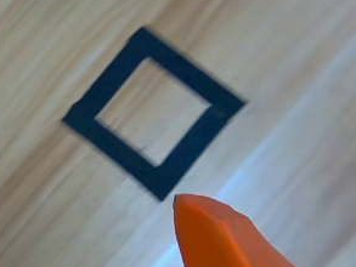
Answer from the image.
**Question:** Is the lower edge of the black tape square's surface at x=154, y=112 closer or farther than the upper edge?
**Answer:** closer

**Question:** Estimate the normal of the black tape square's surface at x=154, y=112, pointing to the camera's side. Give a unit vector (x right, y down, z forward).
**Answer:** (0.16, -0.18, -0.97)

